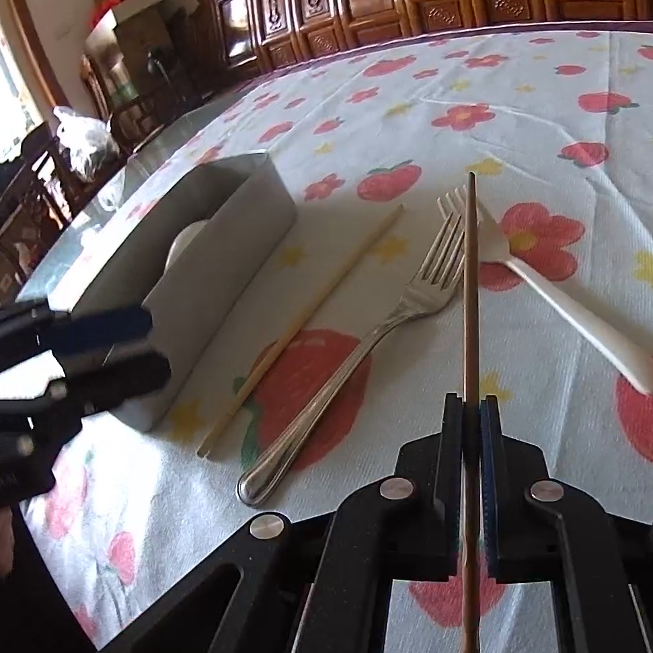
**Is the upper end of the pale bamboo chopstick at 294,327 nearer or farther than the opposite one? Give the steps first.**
Ends: upper 402,206; lower 198,456
Axis, lower to upper (right, down, forward): [0.62, -0.75, 0.26]
Result: Farther.

